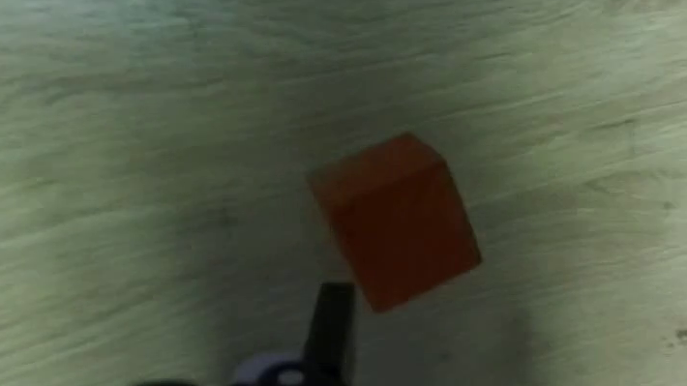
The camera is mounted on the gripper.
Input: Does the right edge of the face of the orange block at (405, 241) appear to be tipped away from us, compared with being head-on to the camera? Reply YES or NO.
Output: YES
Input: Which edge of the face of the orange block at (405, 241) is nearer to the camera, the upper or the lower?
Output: upper
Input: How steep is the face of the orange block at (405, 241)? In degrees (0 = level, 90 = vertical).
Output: 0°
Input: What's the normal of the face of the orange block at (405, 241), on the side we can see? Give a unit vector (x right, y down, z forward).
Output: [0.20, 0.26, -0.94]
